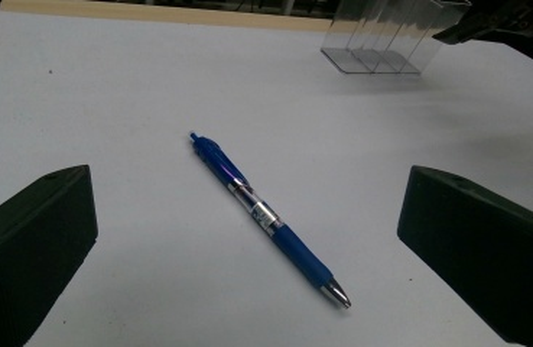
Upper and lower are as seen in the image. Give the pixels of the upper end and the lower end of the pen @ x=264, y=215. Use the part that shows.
x=192, y=133 and x=346, y=309
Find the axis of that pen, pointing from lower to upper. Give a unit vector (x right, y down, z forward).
x=-0.64, y=-0.66, z=0.39
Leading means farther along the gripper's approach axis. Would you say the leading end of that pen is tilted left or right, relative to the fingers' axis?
Left
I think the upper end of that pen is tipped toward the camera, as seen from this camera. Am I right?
Nope
